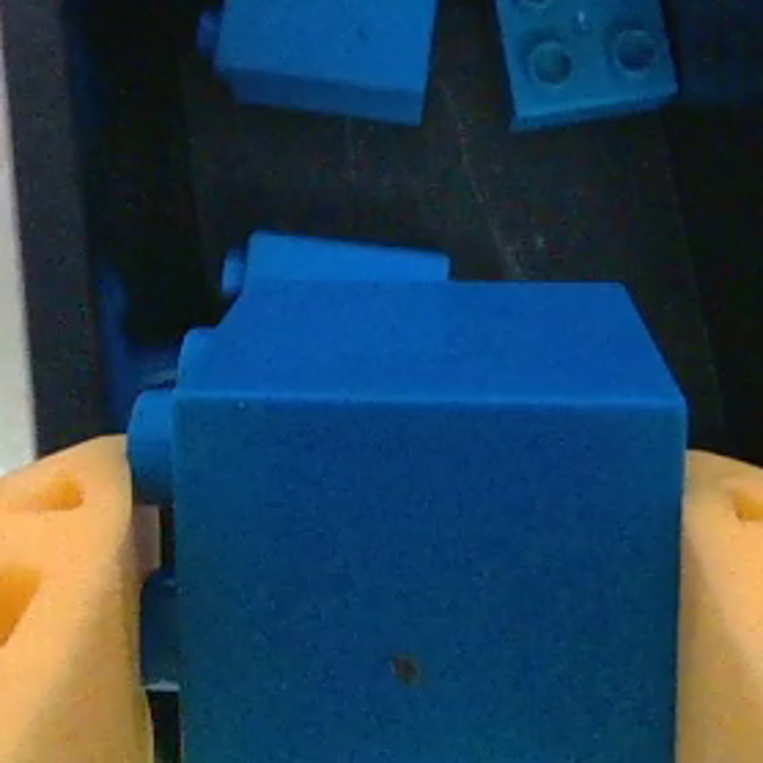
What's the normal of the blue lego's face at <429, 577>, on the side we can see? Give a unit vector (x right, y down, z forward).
x=-0.02, y=0.37, z=-0.93
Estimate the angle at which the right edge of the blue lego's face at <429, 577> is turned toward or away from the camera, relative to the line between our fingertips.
1° away from the camera
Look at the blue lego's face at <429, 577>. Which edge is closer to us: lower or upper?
The upper edge
